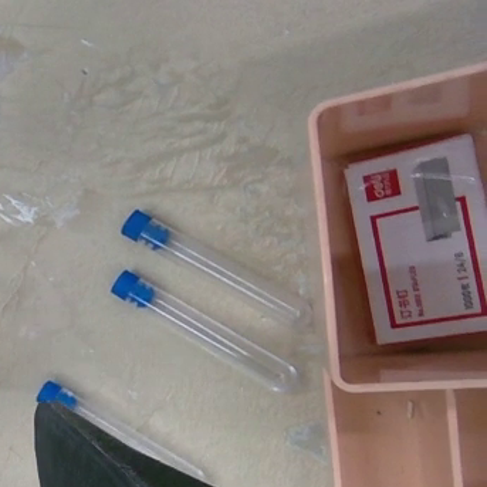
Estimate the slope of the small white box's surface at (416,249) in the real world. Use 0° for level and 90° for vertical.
0°

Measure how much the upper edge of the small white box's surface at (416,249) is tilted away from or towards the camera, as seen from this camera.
3° away

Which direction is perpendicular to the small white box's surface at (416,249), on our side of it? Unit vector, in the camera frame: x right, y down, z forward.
(-0.03, -0.07, -1.00)

